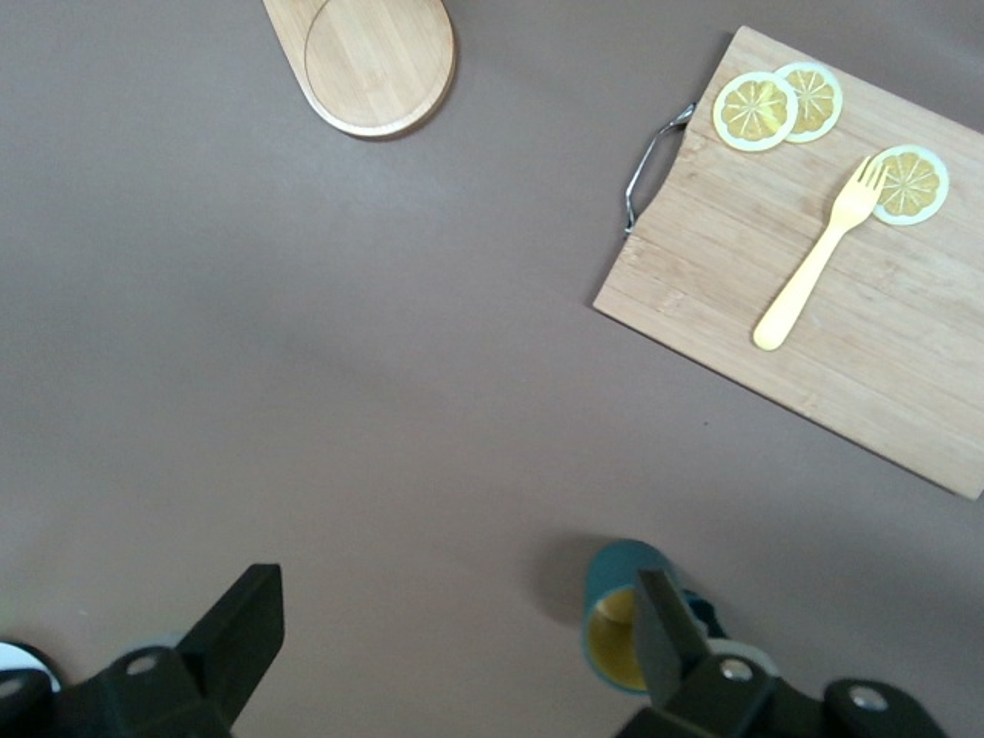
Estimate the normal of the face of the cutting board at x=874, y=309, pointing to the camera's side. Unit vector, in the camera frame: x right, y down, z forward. [-0.14, 0.08, -0.99]
